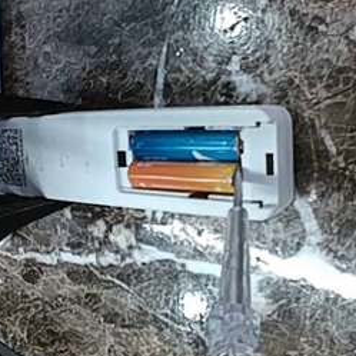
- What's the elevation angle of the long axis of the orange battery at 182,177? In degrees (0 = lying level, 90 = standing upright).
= 1°
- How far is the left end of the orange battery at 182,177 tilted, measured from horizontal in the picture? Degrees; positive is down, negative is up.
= -3
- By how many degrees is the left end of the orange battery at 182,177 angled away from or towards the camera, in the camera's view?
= away from the camera by 34°
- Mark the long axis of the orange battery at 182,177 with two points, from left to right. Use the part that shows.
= 129,174 and 235,179
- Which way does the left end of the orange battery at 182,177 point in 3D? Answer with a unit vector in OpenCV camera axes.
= [-0.83, -0.04, 0.56]
